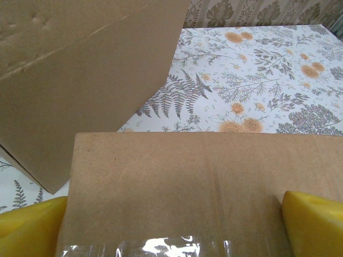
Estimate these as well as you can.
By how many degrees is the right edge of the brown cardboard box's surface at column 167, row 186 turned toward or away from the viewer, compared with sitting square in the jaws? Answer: away by 10 degrees
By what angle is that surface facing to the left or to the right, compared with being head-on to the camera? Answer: right by 7 degrees
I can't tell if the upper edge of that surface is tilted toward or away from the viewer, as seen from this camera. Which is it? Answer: away
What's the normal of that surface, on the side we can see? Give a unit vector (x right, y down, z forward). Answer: [0.14, -0.56, -0.82]
